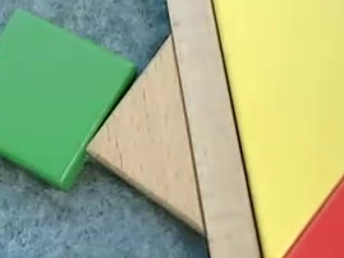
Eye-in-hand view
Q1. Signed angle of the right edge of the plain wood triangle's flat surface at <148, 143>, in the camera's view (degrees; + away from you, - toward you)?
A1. -3

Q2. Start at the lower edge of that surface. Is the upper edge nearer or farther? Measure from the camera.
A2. farther

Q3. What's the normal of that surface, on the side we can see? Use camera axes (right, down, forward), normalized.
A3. (-0.02, -0.29, -0.96)

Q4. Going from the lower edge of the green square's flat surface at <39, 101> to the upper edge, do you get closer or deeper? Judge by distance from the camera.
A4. deeper

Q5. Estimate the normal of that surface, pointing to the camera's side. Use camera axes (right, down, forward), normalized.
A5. (-0.03, -0.28, -0.96)

